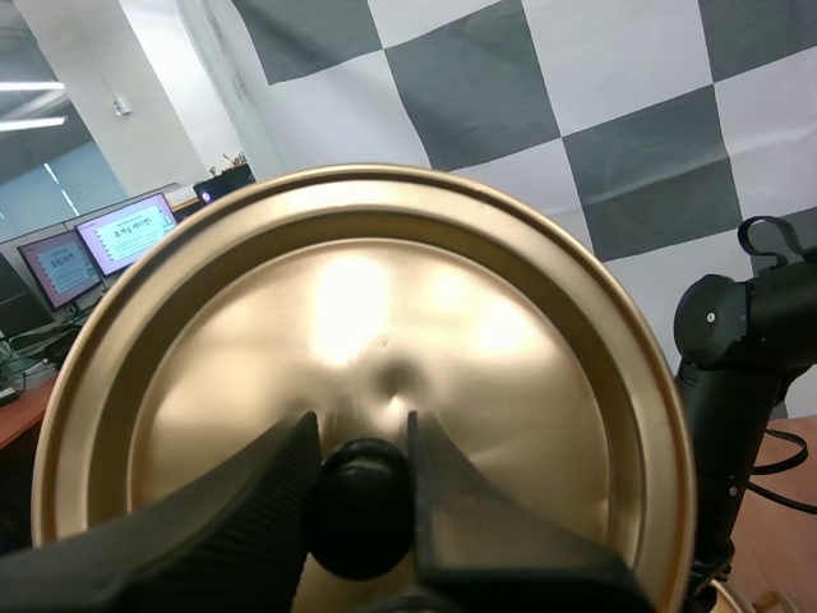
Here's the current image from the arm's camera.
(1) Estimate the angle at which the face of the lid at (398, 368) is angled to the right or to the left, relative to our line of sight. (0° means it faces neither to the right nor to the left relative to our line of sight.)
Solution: to the left by 2°
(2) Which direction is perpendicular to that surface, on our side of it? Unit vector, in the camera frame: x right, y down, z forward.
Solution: (-0.02, -0.16, -0.99)
